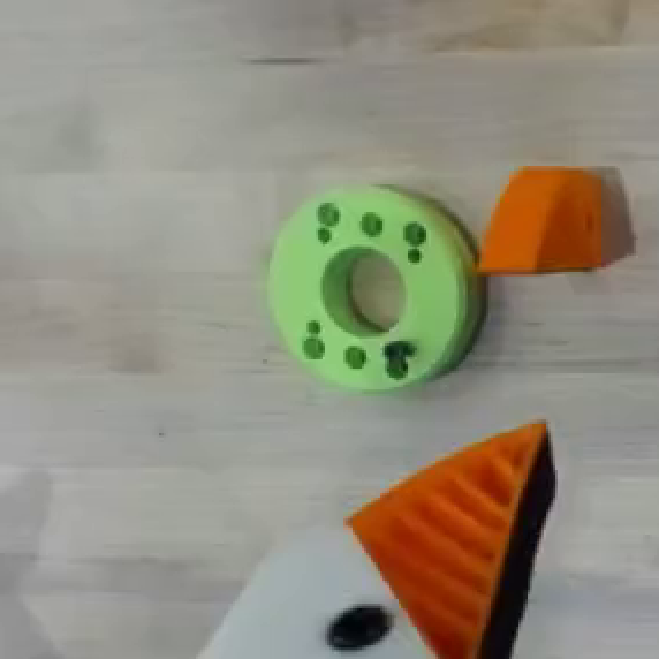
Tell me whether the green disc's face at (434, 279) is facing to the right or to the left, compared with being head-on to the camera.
Left.
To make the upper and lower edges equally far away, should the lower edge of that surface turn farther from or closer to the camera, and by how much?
Turn it closer to the camera by 3 deg.
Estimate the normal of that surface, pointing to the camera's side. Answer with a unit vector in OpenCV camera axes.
x=-0.53, y=0.10, z=-0.84
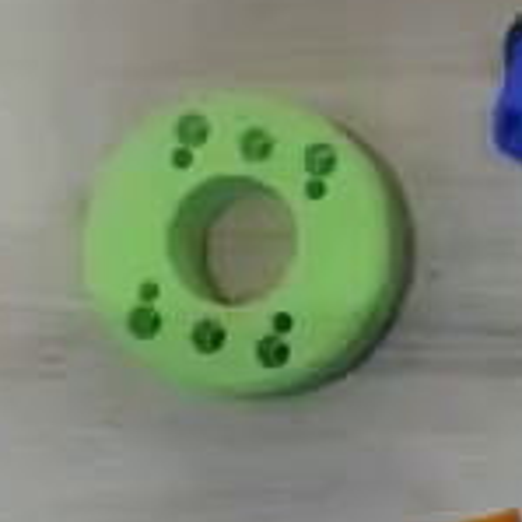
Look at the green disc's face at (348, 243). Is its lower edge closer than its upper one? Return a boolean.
True
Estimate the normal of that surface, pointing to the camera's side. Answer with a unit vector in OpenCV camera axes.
x=-0.40, y=-0.19, z=-0.90
